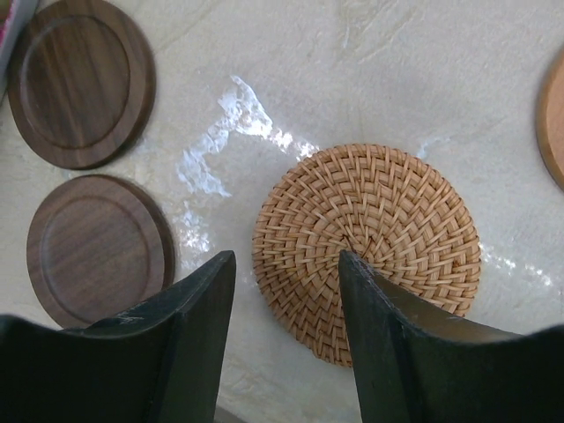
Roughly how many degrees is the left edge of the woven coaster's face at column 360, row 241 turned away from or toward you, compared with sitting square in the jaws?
Away from me by 13°

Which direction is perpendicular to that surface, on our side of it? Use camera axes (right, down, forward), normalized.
[-0.24, 0.03, -0.97]

